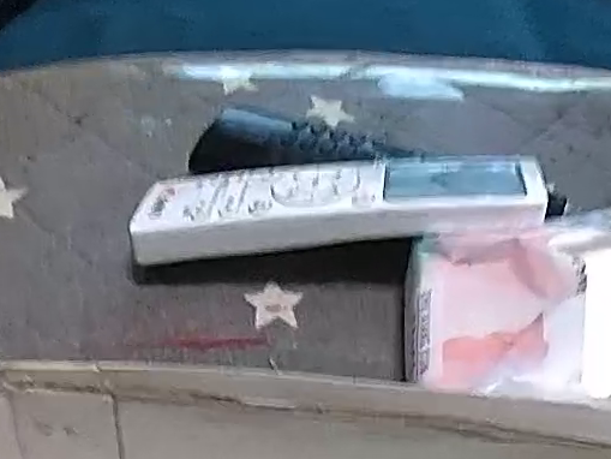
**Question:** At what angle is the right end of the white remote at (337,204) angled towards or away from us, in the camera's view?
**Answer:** Towards us by 3°

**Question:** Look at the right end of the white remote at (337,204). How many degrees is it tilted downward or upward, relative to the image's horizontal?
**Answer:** Upward by 6°

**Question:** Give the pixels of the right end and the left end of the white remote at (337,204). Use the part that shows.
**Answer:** (549,190) and (130,233)

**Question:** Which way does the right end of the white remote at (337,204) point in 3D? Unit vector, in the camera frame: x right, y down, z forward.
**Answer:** [0.99, -0.06, -0.08]

